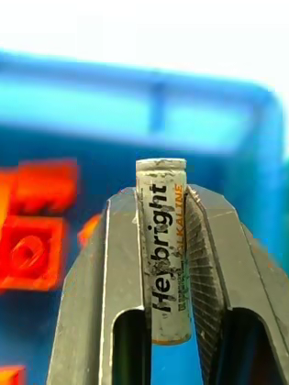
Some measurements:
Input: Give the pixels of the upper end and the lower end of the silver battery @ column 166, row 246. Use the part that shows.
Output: column 159, row 158 and column 174, row 344
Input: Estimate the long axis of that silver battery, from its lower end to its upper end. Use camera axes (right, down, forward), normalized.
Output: x=-0.08, y=-1.00, z=-0.01
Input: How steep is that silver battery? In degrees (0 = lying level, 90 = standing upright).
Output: 15 deg
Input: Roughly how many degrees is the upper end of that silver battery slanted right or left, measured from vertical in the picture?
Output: 5 deg left
